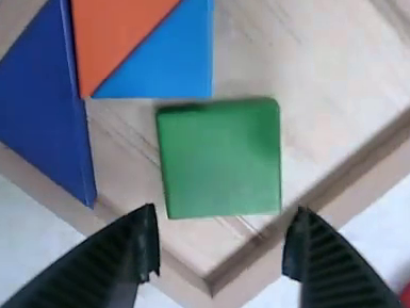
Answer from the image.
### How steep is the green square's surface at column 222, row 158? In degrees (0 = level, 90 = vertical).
1 degree.

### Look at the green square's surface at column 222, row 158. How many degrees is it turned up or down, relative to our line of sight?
23 degrees down.

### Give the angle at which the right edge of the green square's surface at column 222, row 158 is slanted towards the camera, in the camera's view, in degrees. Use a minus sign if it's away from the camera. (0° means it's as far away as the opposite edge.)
-2

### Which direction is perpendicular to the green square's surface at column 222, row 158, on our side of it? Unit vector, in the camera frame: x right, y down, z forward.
(0.00, 0.38, -0.92)

